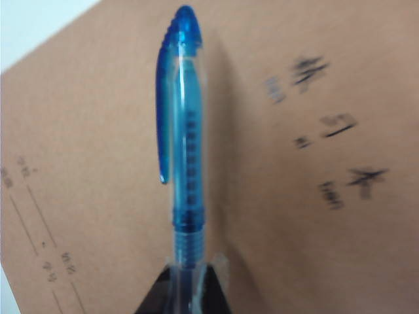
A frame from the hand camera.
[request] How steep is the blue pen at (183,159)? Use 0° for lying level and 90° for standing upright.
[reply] 2°
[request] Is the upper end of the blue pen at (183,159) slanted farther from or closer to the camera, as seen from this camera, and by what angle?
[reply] 3° closer
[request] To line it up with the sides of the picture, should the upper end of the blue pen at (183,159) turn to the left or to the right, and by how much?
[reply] turn it 4° right
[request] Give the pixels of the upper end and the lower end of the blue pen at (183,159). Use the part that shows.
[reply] (172,6) and (195,312)
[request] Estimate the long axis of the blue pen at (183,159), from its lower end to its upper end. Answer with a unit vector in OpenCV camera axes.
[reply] x=-0.07, y=-1.00, z=-0.05
